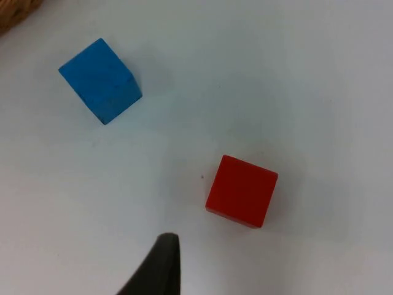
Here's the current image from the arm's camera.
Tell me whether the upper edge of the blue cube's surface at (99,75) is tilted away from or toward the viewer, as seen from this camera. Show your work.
Normal (right, down, forward): x=-0.03, y=-0.21, z=-0.98
Result: away
